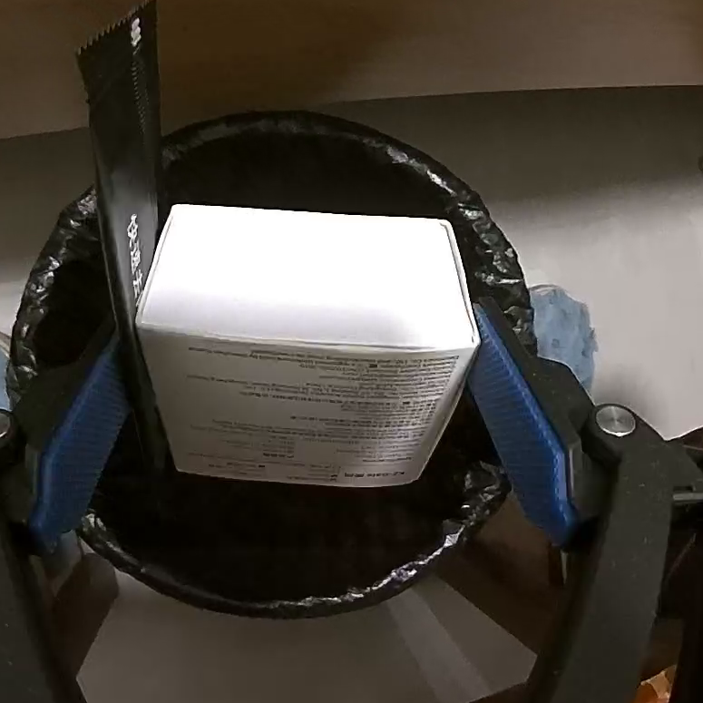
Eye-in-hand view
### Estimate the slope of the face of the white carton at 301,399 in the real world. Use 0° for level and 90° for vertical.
46 deg

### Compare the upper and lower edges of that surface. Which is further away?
lower

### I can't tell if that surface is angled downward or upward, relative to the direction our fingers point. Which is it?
down

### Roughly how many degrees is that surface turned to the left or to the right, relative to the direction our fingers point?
4 deg left

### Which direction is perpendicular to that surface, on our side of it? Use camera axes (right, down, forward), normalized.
x=0.02, y=0.76, z=-0.65

